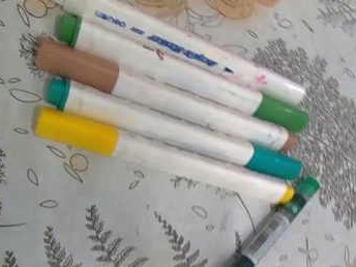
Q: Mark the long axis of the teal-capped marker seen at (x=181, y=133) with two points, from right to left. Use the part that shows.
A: (x=300, y=173) and (x=47, y=89)
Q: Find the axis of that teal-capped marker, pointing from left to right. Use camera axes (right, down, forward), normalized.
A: [0.91, 0.28, 0.30]
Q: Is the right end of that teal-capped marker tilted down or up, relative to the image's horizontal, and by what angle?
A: 18 degrees down
